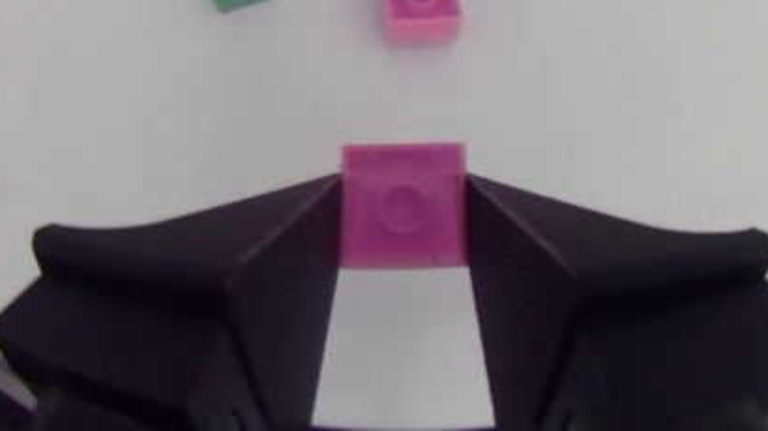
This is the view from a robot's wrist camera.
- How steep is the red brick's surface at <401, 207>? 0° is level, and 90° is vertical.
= 14 deg
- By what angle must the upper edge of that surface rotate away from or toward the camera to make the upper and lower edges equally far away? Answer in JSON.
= {"turn": "away", "degrees": 7}
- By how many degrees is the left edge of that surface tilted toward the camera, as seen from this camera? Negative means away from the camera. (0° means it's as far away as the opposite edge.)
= -2
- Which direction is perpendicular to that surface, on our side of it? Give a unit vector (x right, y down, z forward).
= [-0.08, 0.14, -0.99]
